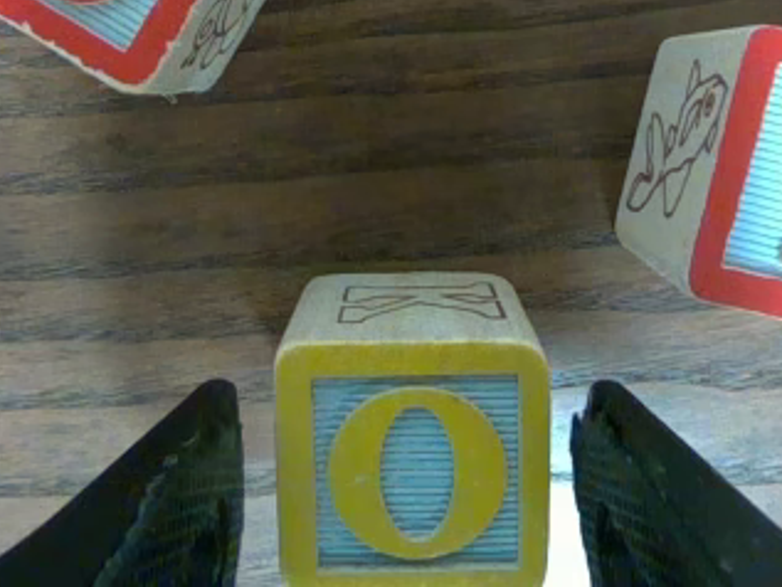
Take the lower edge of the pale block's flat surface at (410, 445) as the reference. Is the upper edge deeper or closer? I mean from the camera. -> closer
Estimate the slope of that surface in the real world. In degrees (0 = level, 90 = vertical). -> 1°
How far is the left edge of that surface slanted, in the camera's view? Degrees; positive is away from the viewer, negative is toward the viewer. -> 0
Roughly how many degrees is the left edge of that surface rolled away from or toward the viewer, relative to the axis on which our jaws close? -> 1° away from the viewer
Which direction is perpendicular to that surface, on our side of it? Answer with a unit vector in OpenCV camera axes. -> [-0.02, 0.26, -0.97]
